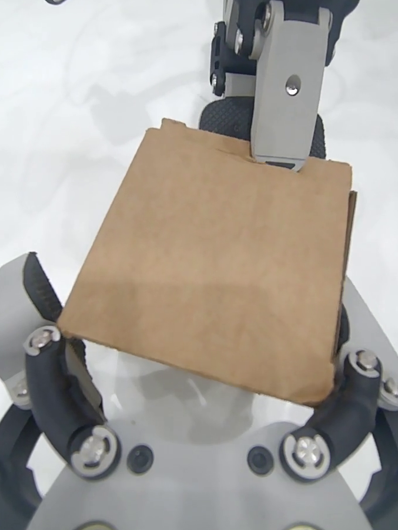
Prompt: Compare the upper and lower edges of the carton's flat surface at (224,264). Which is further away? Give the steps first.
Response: Normal (right, down, forward): (0.05, -0.33, -0.94)
Result: upper

